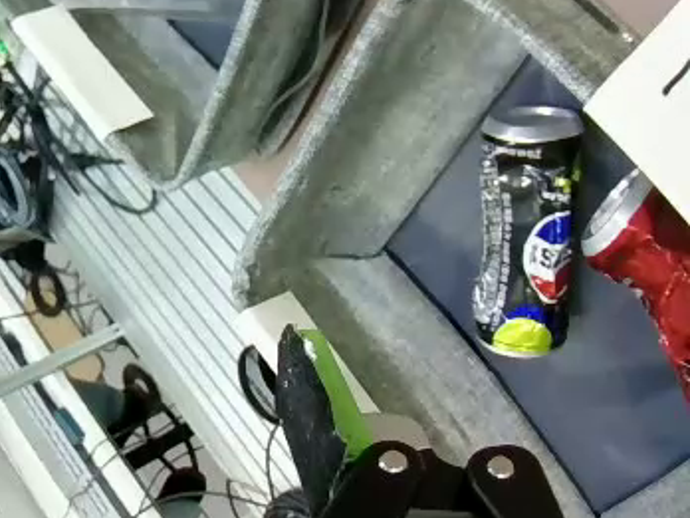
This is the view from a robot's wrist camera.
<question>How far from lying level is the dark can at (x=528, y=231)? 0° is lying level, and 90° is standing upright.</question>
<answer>2 degrees</answer>
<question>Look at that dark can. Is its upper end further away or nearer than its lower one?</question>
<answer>Nearer</answer>
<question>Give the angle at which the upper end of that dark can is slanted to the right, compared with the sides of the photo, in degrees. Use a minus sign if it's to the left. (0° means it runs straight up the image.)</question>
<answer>3</answer>
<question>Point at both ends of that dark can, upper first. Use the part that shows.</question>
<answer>(x=531, y=106) and (x=516, y=355)</answer>
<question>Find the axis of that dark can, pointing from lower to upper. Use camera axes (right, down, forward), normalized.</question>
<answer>[-0.01, -0.94, -0.34]</answer>
